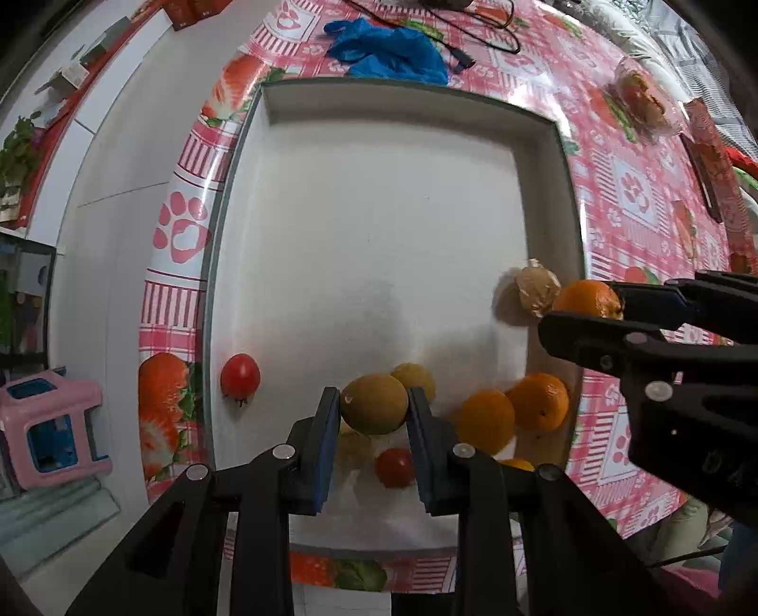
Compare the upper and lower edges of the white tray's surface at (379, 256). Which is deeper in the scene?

Upper

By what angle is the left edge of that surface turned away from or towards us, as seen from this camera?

Towards by 3°

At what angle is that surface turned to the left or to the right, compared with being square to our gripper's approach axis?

Right by 1°

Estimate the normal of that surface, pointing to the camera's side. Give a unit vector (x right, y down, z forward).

x=0.05, y=-0.08, z=-1.00

